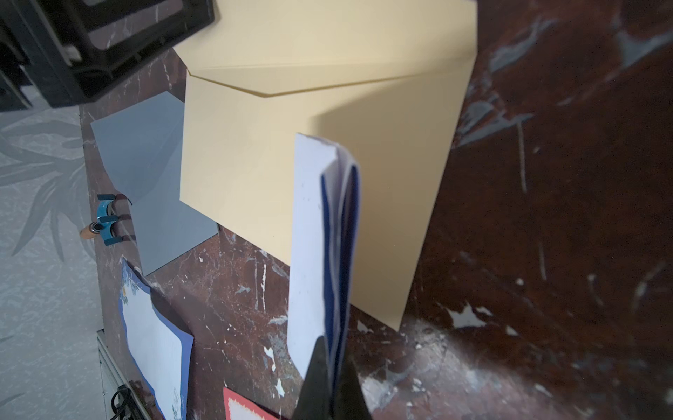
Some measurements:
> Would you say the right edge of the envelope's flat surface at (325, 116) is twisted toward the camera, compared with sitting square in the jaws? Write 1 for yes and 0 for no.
1
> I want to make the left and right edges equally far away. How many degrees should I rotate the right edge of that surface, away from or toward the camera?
turn it away from the camera by 36 degrees
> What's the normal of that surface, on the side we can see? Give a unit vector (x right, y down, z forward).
x=-0.55, y=0.13, z=-0.82
